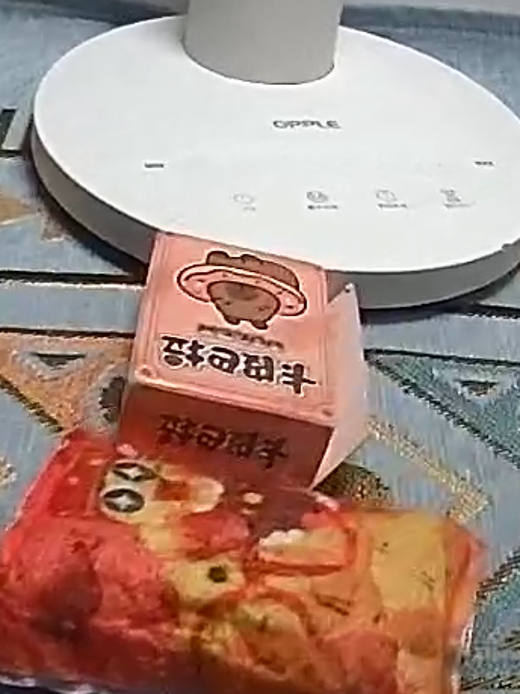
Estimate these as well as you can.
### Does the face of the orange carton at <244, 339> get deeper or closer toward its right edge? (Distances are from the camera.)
Deeper

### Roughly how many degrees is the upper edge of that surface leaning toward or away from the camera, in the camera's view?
52 degrees away from the camera

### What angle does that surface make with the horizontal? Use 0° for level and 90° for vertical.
8 degrees

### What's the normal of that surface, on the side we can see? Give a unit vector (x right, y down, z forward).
x=0.26, y=-0.76, z=-0.60

